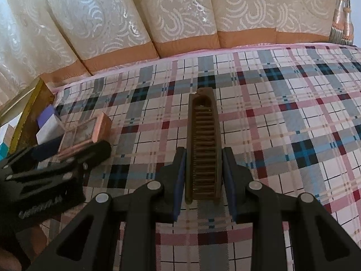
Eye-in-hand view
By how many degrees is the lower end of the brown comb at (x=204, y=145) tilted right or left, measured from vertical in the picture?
3° right

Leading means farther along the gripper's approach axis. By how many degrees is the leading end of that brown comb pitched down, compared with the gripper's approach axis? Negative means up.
-38

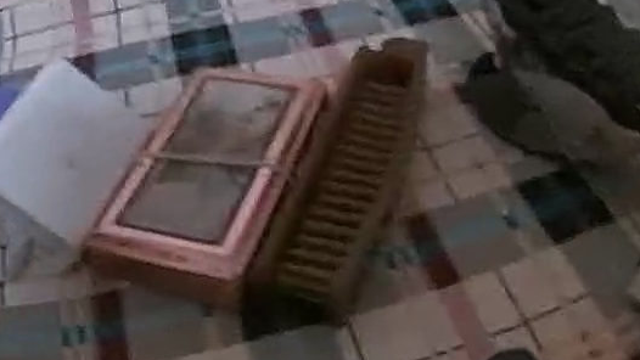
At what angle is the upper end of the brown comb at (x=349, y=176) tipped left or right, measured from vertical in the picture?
21° right

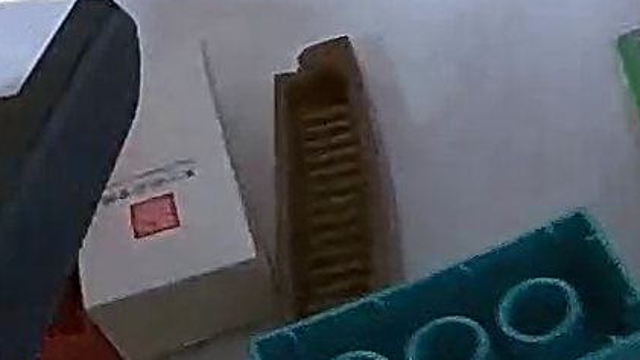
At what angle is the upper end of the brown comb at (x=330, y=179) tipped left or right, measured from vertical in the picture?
4° left

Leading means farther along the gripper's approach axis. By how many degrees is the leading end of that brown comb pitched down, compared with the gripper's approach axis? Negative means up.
-12

